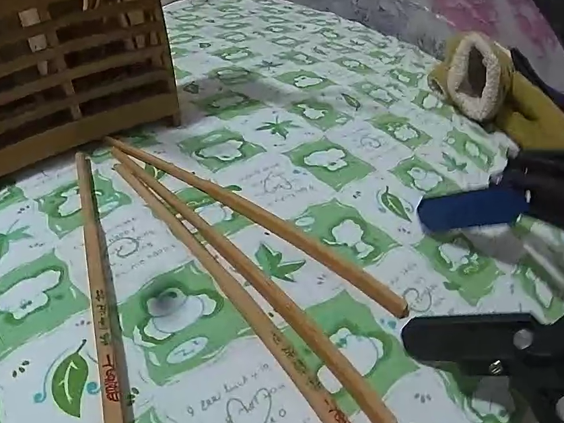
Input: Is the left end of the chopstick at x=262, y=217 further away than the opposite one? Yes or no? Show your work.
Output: Ends: left x=104, y=140; right x=406, y=315
Axis, right to left (right, down, forward): (-0.82, -0.43, 0.39)
Result: Yes.
